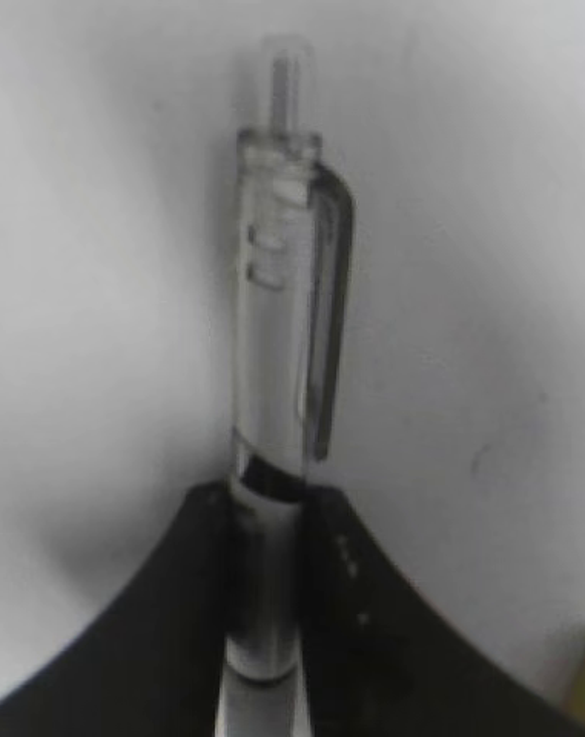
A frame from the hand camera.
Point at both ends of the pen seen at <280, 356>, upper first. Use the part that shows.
<300, 37> and <261, 682>
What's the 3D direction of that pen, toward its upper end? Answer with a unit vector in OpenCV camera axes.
(0.06, -0.95, -0.32)
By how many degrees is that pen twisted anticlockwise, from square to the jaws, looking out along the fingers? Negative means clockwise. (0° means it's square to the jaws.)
-2
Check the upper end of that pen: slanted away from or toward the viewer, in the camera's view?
Toward
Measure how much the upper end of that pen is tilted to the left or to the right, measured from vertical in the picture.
3 degrees right
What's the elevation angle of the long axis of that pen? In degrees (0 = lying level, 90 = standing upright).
4 degrees
